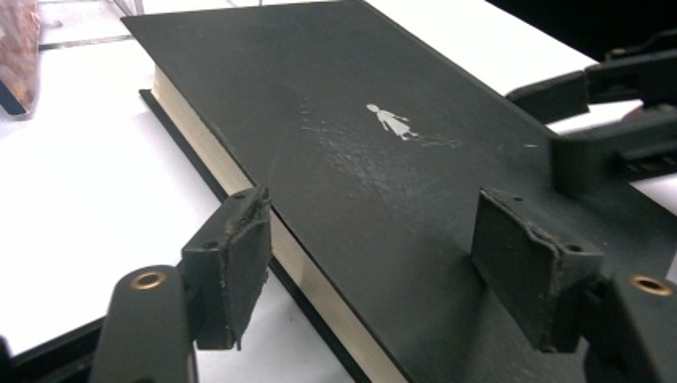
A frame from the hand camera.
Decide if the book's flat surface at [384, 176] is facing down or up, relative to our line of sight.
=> up
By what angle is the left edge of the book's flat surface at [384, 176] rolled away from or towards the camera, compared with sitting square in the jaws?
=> towards the camera by 12°
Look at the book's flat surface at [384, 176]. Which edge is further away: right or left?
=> the right edge
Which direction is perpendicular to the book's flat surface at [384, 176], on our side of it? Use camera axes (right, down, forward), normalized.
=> [0.21, -0.63, -0.74]
